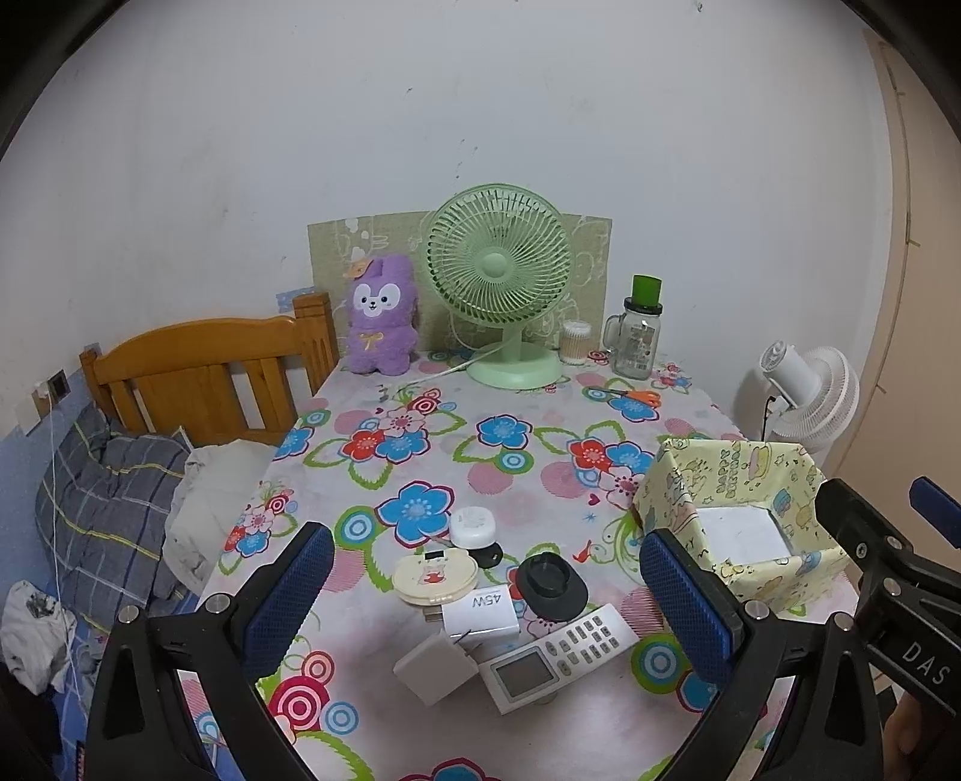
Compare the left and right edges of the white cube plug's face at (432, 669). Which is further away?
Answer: Left
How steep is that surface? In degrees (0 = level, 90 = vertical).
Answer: 29°
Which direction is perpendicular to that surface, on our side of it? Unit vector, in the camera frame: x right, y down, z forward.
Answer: x=-0.13, y=-0.55, z=-0.83
